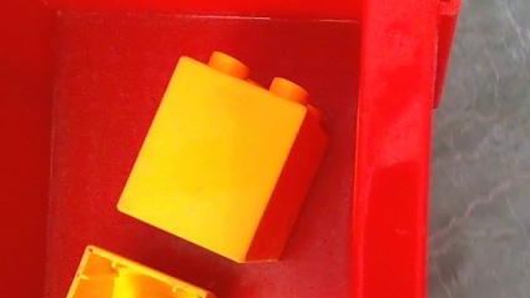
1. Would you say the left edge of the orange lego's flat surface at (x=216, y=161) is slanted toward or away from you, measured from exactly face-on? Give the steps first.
Normal (right, down, forward): (-0.24, -0.18, -0.95)
Result: Away.
